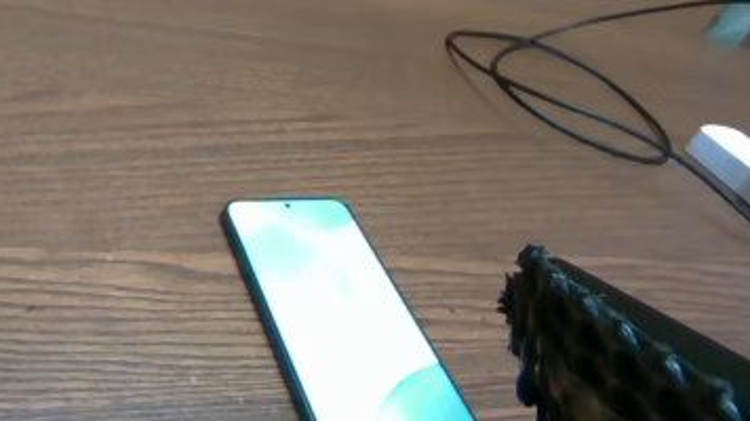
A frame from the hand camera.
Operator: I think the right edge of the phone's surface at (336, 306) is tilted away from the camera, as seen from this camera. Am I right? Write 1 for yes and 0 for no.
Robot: 1
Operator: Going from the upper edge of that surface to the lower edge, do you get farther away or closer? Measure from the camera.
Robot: closer
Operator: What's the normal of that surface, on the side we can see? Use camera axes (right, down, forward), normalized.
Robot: x=0.40, y=-0.69, z=-0.60
